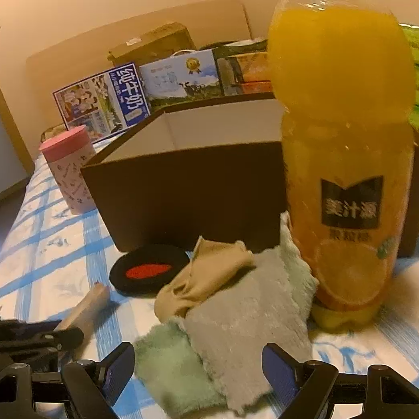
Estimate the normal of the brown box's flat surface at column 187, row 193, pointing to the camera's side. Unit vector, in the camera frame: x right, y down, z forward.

(-0.27, 0.55, -0.79)

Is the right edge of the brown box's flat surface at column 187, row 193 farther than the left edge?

Nope

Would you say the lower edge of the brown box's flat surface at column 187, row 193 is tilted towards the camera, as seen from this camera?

Nope

